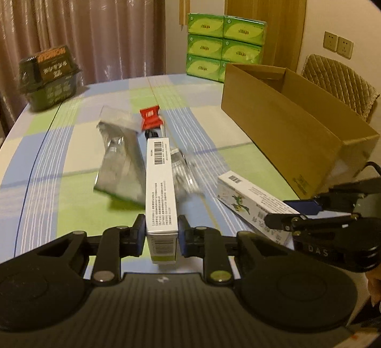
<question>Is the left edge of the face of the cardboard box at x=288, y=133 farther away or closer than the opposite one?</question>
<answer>Farther away</answer>
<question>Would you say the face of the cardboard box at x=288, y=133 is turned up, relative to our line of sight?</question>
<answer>No</answer>
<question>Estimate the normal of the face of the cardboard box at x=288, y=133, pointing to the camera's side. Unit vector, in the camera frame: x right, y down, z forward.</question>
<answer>x=-0.94, y=0.21, z=-0.27</answer>
